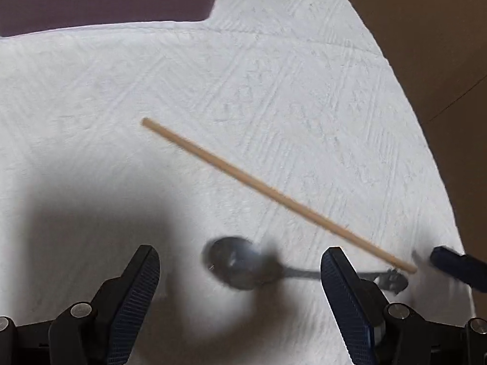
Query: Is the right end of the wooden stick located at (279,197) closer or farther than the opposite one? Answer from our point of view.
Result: farther
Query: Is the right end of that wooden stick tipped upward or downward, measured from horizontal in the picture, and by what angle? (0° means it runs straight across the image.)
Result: down by 29°
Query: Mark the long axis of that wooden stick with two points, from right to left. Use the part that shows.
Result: (415,273) and (142,120)
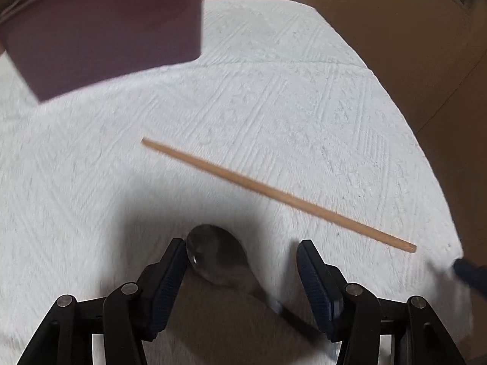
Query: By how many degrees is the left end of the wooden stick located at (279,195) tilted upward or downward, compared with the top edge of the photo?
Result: up by 22°
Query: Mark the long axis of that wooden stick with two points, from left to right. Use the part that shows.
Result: (141,140) and (415,251)
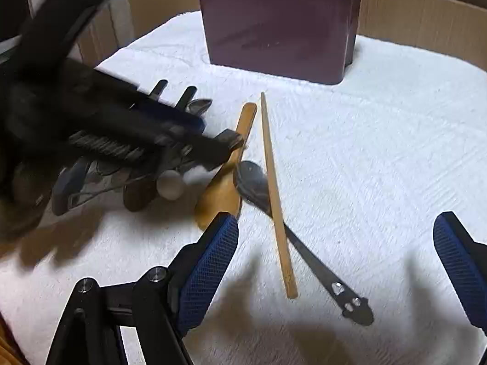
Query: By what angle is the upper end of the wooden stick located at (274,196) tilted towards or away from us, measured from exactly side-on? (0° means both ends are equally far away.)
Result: away by 45°
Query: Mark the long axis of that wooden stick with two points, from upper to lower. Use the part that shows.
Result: (262,92) and (292,298)
